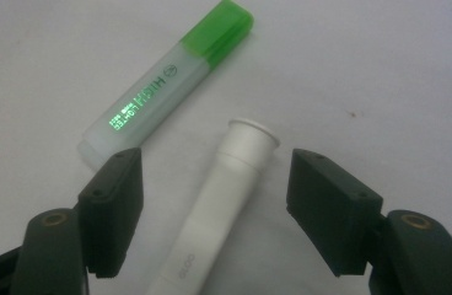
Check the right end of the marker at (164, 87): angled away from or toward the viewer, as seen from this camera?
away

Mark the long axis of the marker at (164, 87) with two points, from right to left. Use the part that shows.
(245, 8) and (87, 162)

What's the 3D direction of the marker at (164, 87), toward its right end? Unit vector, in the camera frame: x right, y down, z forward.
(0.66, -0.71, 0.24)

